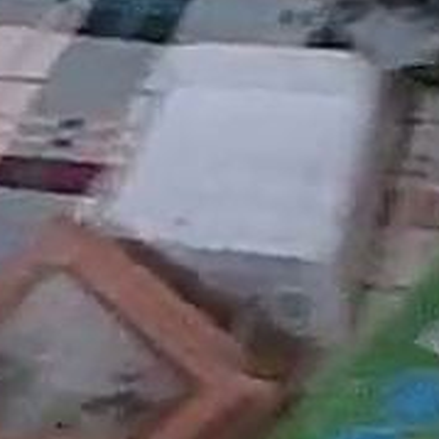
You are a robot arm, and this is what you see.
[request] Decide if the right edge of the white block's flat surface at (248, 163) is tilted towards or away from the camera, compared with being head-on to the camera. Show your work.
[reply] Normal (right, down, forward): (-0.16, -0.70, -0.69)
Result: Towards.
